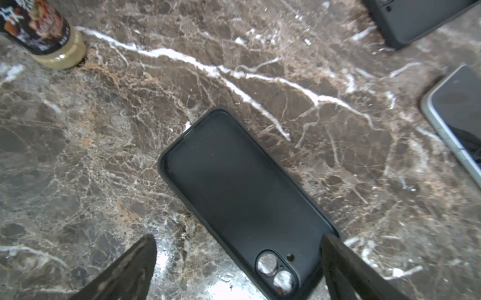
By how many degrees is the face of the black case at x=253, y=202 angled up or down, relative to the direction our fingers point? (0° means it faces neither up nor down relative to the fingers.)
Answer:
up by 35 degrees
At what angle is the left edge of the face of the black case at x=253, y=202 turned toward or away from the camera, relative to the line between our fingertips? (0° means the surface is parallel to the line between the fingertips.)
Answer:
toward by 4 degrees
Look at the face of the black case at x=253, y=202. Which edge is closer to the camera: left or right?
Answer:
left
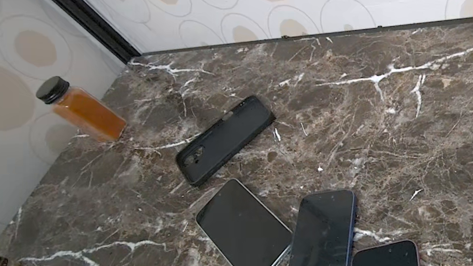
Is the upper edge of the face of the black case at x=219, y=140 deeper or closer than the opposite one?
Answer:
deeper
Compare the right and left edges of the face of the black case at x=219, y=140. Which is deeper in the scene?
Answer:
left
